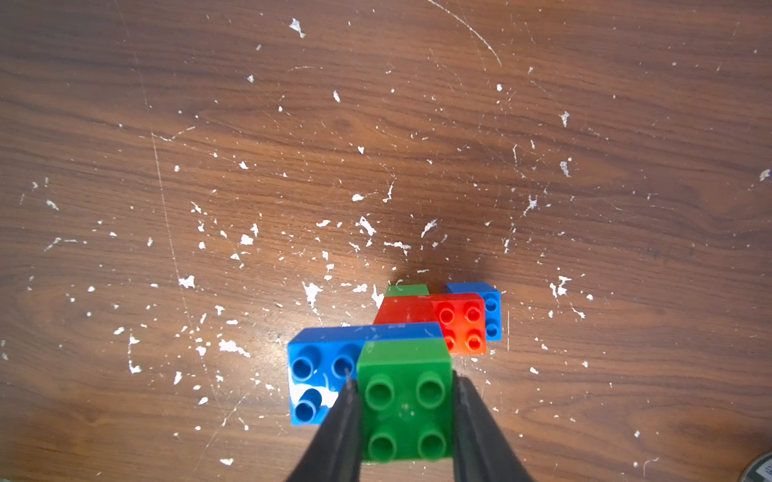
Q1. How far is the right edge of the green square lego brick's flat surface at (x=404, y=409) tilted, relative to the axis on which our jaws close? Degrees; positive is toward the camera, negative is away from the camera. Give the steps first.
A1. Normal (right, down, forward): x=-0.05, y=-0.12, z=-0.99
Line between the fingertips: x=1.00, y=0.01, z=-0.05
Result: 0

